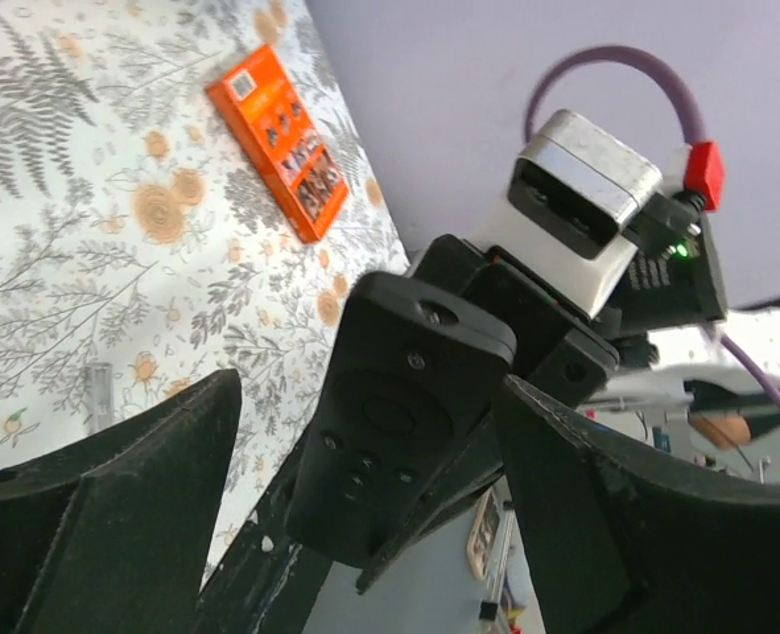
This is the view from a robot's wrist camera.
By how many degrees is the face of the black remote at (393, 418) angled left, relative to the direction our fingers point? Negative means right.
15

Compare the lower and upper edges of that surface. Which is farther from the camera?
lower

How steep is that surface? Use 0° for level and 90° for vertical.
89 deg

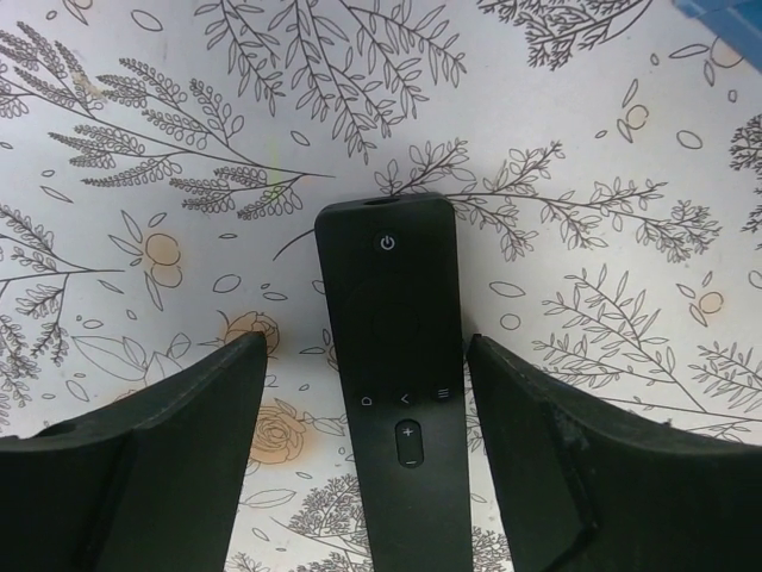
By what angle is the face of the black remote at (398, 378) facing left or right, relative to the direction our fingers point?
1 deg left

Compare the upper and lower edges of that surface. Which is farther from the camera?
lower

